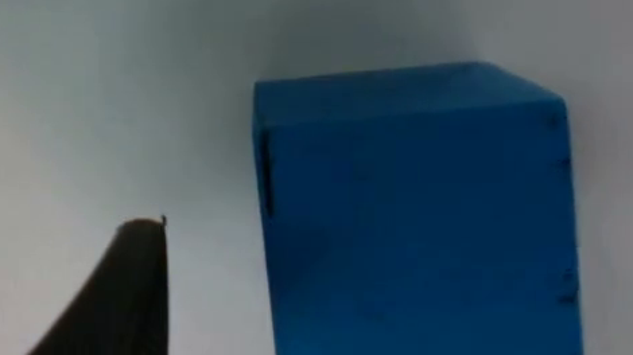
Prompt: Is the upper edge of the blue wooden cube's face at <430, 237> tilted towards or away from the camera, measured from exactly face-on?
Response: towards

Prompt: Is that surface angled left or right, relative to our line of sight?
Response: right

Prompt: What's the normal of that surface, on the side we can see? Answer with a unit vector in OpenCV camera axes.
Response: x=0.08, y=0.22, z=-0.97

